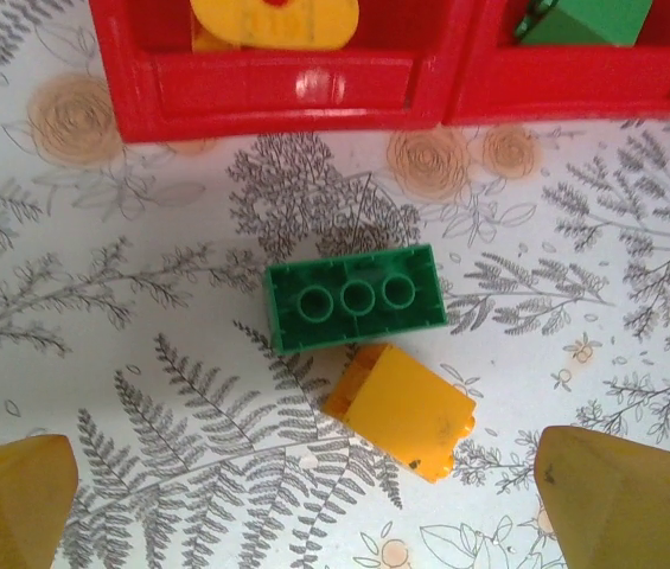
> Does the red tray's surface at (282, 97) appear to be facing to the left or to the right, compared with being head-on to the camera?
to the right
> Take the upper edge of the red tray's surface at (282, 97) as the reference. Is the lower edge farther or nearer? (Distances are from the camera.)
farther
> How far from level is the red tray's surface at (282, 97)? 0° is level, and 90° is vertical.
45°
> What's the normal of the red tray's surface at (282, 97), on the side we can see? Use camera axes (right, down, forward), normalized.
x=0.30, y=0.57, z=-0.77
